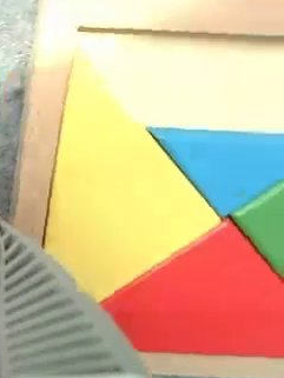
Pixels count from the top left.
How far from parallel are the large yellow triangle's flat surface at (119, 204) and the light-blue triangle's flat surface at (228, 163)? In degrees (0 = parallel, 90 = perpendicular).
1 deg

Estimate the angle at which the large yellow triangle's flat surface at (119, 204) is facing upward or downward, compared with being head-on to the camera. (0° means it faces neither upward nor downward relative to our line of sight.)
down by 26 deg

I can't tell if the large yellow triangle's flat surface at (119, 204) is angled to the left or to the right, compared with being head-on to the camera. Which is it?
right

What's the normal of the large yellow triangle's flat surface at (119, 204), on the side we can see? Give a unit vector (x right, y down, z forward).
x=0.33, y=0.40, z=-0.85

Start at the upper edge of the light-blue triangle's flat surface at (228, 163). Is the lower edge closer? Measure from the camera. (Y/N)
N

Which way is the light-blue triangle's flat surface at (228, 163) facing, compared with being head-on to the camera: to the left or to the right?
right

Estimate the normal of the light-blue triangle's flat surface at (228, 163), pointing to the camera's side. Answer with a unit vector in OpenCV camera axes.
x=0.33, y=0.39, z=-0.86

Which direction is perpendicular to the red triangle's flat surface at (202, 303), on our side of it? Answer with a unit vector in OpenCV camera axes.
x=0.34, y=0.42, z=-0.84

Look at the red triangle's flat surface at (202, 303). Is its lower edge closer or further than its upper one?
further

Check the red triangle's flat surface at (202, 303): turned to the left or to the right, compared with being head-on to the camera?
right

